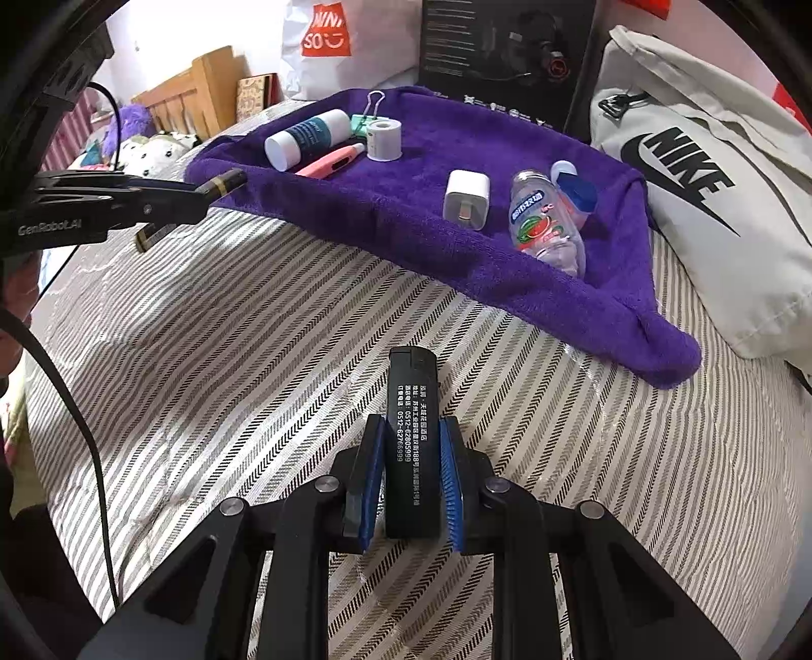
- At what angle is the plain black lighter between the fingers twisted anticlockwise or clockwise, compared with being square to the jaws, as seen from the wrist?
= 2° anticlockwise
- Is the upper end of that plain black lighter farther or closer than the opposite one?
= farther
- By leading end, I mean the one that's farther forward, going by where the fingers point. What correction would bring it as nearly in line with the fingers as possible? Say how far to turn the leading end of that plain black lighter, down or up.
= turn it 48° down
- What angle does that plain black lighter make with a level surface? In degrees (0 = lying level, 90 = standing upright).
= 3°
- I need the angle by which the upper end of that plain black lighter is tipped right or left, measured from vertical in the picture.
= 1° left
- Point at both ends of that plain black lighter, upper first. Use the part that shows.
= (410,346) and (414,538)
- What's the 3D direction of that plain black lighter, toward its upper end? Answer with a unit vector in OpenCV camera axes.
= (-0.01, -0.87, 0.50)
